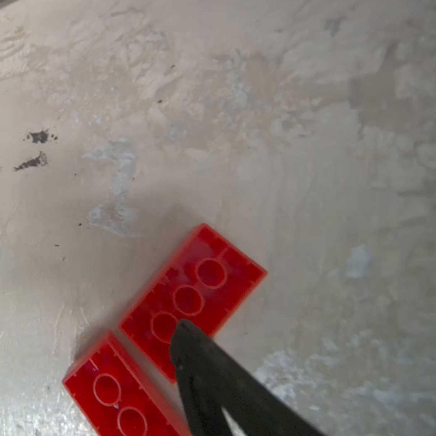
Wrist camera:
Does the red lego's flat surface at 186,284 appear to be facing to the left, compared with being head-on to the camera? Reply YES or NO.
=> NO
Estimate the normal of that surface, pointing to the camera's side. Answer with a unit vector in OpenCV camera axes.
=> (0.23, -0.11, -0.97)
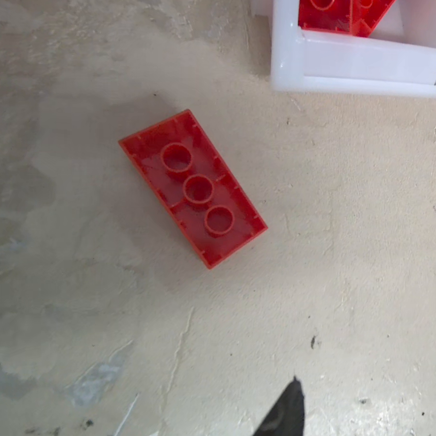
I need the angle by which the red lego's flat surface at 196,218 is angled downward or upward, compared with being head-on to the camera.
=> 9° up
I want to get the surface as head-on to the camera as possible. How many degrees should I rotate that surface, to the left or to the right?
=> Turn it 3° right
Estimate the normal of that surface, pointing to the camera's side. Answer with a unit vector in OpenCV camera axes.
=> (0.00, -0.17, -0.99)
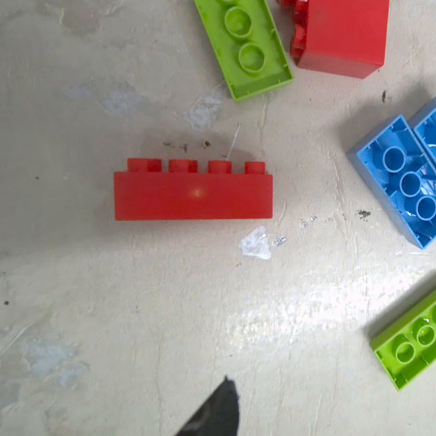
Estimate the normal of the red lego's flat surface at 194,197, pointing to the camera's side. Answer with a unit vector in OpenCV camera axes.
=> (-0.09, 0.15, -0.98)
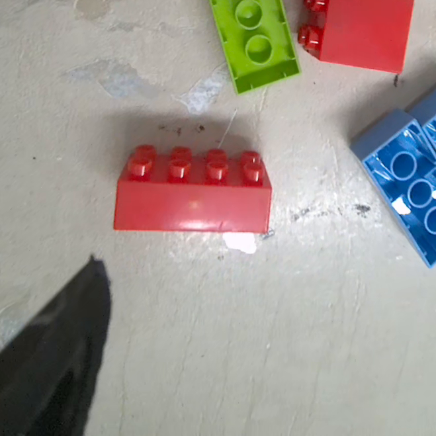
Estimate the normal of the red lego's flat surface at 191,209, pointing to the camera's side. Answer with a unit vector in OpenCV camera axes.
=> (0.03, 0.44, -0.90)
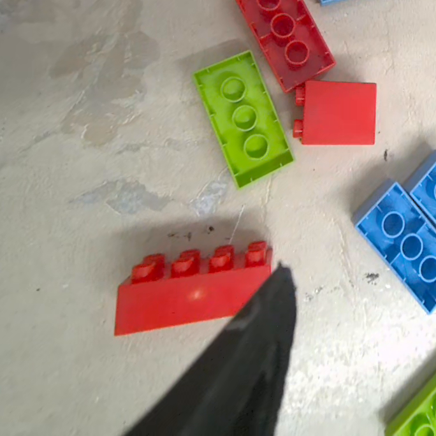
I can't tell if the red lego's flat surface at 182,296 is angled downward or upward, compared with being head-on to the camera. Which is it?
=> Down
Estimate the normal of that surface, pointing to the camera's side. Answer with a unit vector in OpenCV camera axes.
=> (-0.13, 0.15, -0.98)
